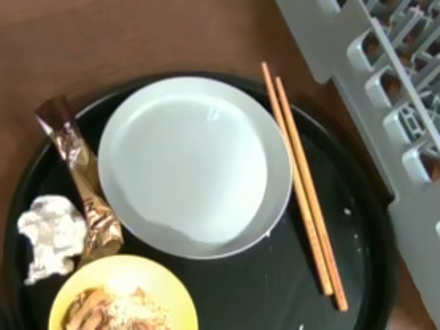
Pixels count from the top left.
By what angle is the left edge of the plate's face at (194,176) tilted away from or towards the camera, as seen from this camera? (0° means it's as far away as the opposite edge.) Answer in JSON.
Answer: {"direction": "towards", "degrees": 10}
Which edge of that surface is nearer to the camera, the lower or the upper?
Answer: Lower
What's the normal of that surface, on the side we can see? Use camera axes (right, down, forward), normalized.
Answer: x=0.21, y=-0.40, z=-0.89
